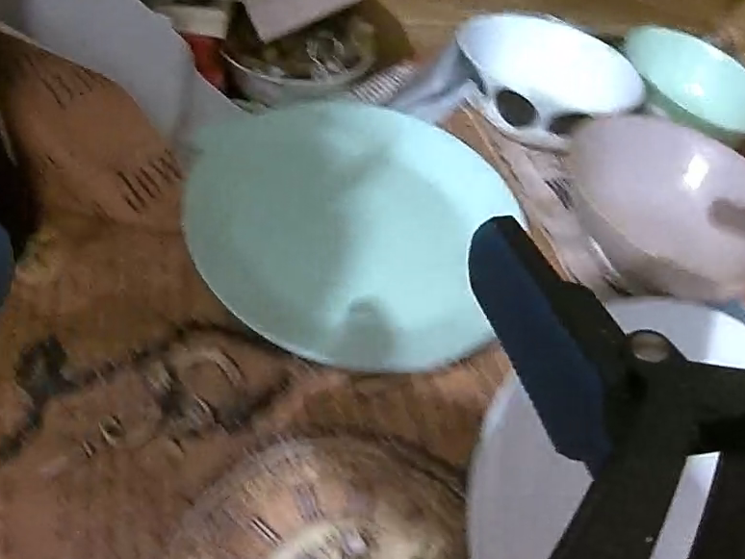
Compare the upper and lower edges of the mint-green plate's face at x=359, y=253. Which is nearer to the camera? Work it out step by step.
Normal (right, down, forward): (0.19, -0.63, -0.76)
Result: Lower.

